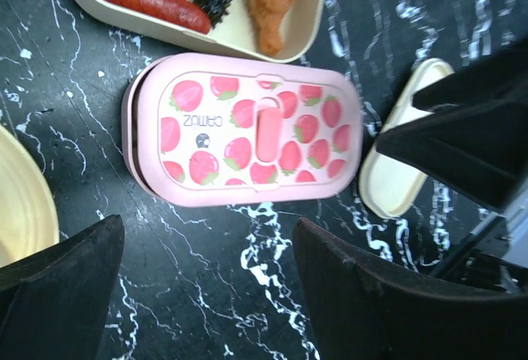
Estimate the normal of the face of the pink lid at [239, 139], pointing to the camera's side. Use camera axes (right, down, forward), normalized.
[0.53, 0.12, -0.84]
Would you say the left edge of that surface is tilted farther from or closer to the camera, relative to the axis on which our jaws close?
closer
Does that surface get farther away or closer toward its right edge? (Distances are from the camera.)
farther away
